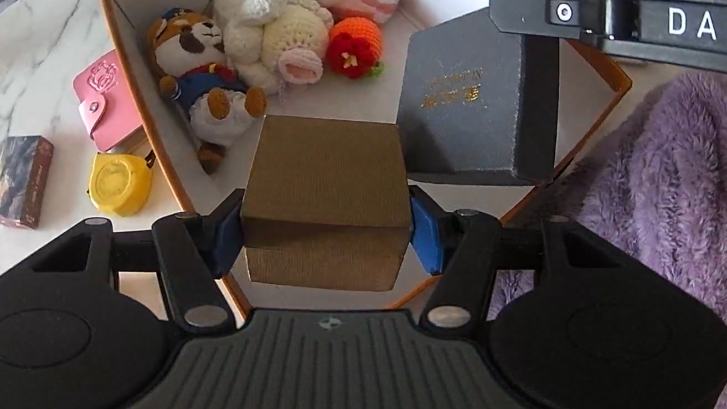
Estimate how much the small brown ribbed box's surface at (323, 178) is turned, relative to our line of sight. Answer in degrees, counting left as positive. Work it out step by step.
Normal (right, down, forward): x=0.07, y=-0.61, z=-0.79
Result: 0

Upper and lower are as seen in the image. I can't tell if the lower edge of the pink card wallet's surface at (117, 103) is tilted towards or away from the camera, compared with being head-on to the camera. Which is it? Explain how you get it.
Normal (right, down, forward): x=-0.03, y=-0.28, z=-0.96
Result: towards

